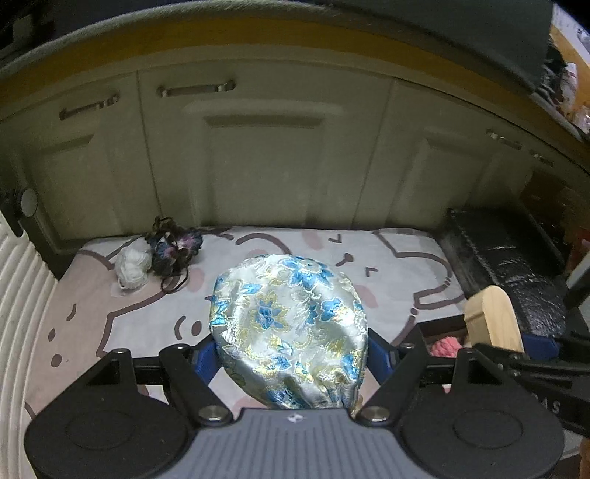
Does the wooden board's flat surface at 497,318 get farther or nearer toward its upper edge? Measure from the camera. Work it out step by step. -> Normal (right, down, forward): (0.09, -0.54, -0.84)
Result: Farther
